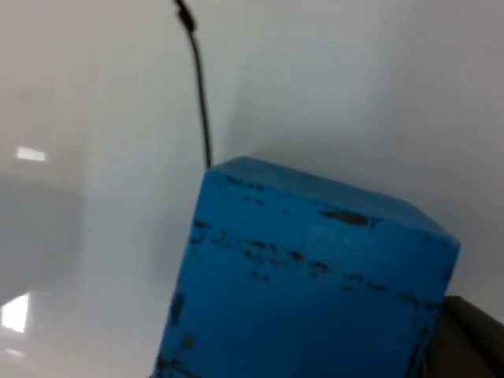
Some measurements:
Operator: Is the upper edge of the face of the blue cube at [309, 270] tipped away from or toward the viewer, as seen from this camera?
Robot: Toward.
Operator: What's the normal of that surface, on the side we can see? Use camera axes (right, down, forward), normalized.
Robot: (-0.16, 0.14, -0.98)
